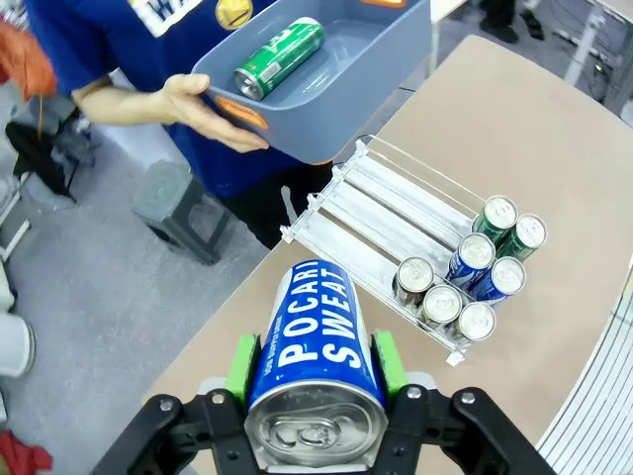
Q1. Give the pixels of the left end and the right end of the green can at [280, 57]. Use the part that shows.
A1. [241, 92] and [320, 24]

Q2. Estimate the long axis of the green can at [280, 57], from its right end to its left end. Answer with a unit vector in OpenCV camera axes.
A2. [-0.63, 0.76, -0.16]

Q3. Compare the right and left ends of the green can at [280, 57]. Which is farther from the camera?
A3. Right.

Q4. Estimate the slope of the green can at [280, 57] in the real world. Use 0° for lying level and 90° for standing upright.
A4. 2°.

